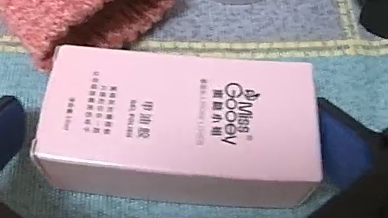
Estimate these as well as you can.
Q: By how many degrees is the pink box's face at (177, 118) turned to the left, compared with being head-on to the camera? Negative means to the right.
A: -1
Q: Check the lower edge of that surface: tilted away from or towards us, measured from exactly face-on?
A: towards us
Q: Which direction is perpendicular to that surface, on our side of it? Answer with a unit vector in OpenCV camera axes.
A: (0.05, -0.40, -0.92)
